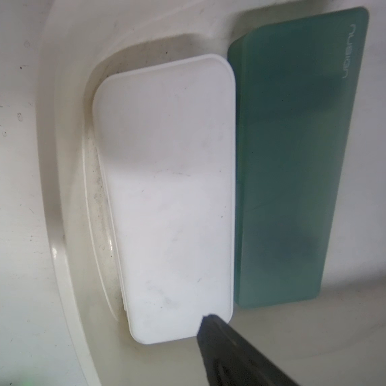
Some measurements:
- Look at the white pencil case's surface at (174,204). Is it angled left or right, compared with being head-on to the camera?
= Right.
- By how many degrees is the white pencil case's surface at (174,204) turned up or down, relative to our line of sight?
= Down by 20°.
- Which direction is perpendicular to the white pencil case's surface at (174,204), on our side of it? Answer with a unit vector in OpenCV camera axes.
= x=0.43, y=0.27, z=-0.86
